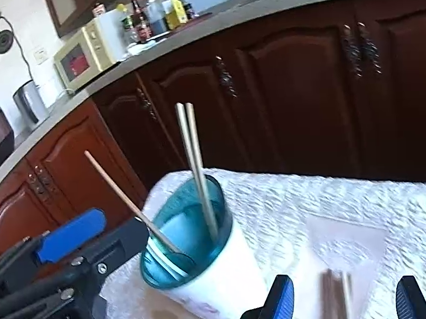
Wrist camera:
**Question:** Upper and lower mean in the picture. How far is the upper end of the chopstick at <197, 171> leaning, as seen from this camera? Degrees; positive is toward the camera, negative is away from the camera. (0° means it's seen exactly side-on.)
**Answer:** 0

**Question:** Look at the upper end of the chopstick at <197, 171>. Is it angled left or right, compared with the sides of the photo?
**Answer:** Left.

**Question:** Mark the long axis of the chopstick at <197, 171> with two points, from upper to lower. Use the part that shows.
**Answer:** <183, 101> and <216, 241>

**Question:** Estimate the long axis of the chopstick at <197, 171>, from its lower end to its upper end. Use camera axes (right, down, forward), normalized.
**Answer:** (-0.24, -0.97, 0.03)

